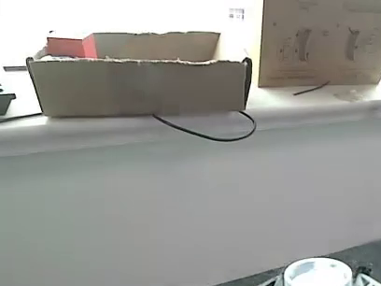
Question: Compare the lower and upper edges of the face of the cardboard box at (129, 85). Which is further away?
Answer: Lower.

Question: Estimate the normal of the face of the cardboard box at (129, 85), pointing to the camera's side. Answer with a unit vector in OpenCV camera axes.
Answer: x=0.10, y=0.50, z=-0.86

